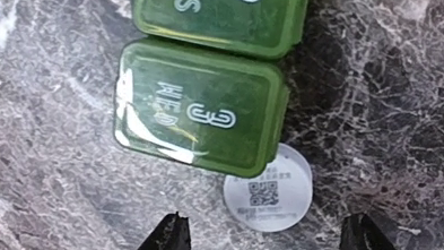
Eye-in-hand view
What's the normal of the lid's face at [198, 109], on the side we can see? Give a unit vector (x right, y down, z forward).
(-0.19, 0.26, -0.95)
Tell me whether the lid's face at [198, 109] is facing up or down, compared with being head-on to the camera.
down
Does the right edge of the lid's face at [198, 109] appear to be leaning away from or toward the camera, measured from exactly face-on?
toward
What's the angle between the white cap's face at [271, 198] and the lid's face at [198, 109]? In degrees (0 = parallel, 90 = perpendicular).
1 deg
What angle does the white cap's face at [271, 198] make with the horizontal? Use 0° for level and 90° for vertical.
1 deg
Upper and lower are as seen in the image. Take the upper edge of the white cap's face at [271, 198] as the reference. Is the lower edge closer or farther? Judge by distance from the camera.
farther
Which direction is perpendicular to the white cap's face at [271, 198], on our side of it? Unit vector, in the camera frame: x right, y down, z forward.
(-0.19, 0.24, -0.95)
